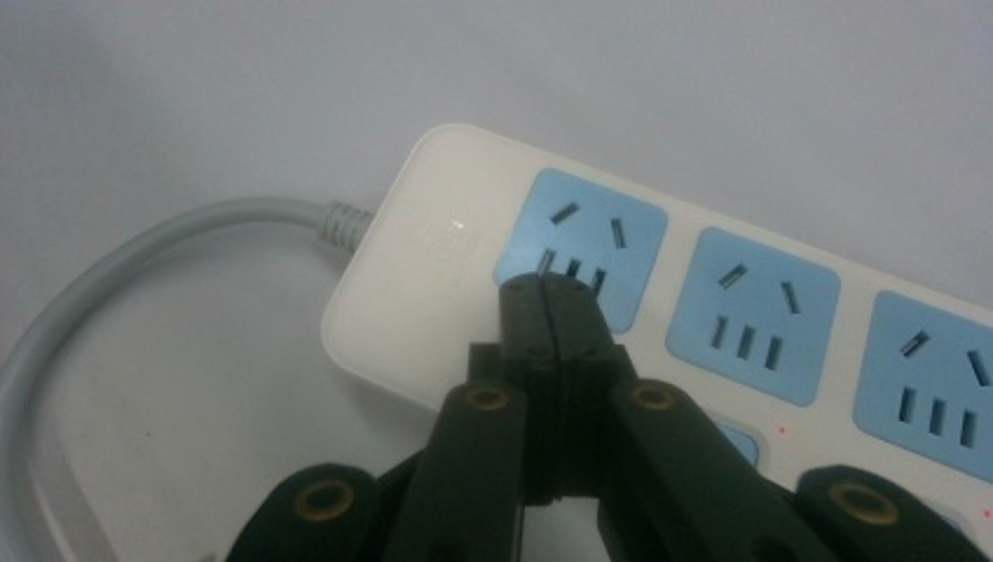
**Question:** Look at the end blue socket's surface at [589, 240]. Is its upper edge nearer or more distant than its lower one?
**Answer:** More distant

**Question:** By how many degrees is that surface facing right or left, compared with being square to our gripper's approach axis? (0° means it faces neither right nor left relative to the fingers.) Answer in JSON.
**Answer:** {"direction": "left", "degrees": 2}

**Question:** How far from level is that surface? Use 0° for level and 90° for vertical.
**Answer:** 1 degree

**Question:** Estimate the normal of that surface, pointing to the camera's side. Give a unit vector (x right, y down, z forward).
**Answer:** (-0.02, -0.31, -0.95)

